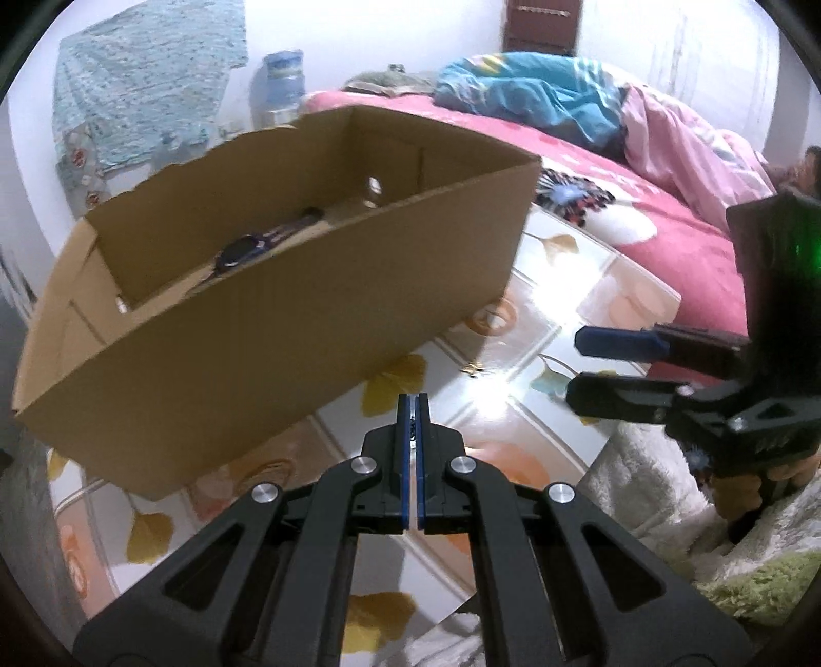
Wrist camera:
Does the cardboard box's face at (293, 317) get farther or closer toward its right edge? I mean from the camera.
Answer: farther
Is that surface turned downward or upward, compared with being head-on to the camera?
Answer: downward
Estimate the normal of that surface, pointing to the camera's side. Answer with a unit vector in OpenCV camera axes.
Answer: [0.62, 0.65, -0.44]
